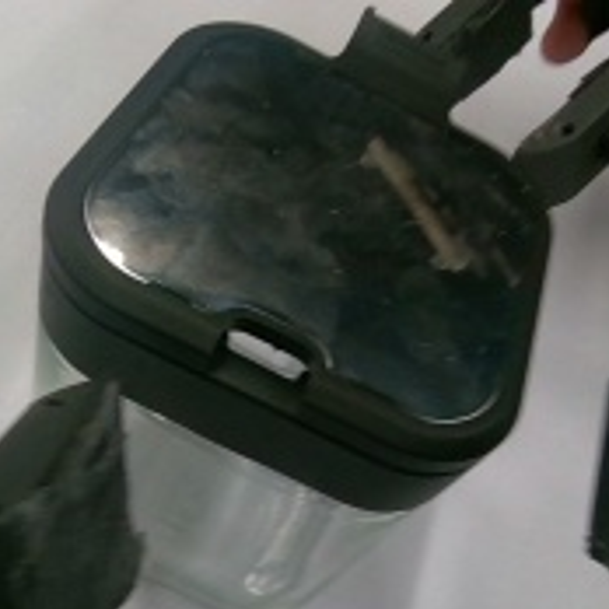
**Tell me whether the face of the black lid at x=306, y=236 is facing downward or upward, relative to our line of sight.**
upward

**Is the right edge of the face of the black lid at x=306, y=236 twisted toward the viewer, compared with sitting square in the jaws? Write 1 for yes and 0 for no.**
0

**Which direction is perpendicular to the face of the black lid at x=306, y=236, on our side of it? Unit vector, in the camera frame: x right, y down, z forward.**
x=0.30, y=-0.59, z=-0.75

